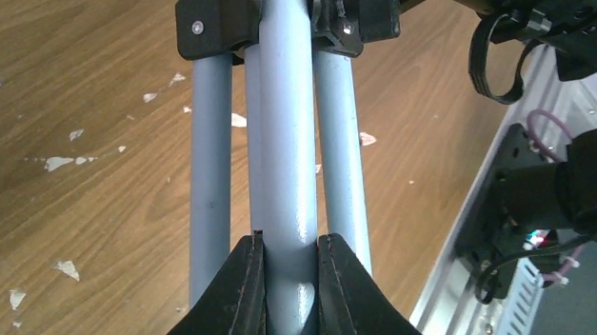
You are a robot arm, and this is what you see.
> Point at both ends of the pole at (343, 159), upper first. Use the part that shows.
(331, 50) and (355, 275)
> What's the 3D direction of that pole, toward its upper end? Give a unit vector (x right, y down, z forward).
[-0.09, -1.00, 0.04]
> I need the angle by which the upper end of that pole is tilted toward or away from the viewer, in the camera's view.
3° away.
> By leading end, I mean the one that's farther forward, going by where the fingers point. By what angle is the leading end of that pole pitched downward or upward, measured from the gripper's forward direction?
56° up.
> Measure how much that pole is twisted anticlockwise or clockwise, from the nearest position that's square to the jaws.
5° anticlockwise.
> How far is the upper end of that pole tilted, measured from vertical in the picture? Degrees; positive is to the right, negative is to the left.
-6
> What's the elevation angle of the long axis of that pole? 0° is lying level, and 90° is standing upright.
6°.
